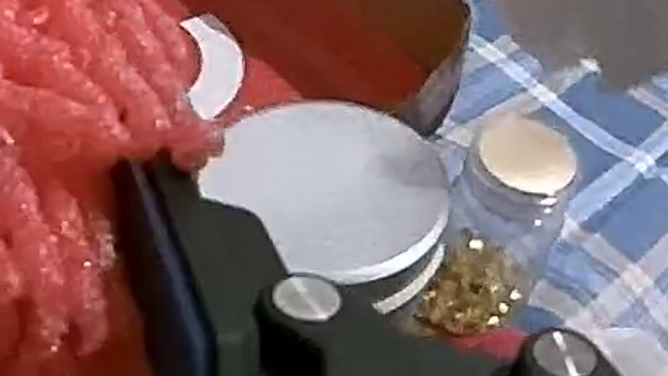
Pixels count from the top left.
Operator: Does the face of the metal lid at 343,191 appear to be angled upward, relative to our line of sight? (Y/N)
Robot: Y
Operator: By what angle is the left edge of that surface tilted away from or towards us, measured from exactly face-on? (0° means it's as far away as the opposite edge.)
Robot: 11° towards
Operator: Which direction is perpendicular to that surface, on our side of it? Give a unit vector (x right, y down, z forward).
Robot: (0.13, -0.72, -0.69)
